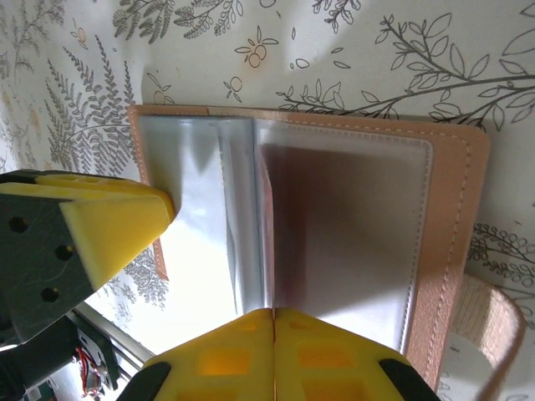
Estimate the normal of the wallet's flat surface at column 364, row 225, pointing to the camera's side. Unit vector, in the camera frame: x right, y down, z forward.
[-0.61, 0.30, -0.73]
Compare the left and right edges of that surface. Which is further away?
the left edge
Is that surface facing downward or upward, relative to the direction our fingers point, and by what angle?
4° upward
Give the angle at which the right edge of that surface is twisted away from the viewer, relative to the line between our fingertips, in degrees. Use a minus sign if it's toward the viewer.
-38
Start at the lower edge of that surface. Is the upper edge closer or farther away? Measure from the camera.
closer
